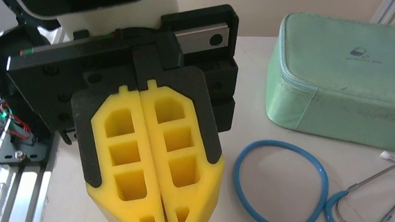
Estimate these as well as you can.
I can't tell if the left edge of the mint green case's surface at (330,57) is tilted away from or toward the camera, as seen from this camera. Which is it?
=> Toward.
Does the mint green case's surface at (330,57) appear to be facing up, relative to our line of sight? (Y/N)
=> Y
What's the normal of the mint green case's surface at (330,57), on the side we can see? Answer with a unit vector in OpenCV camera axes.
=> [0.12, -0.72, -0.68]
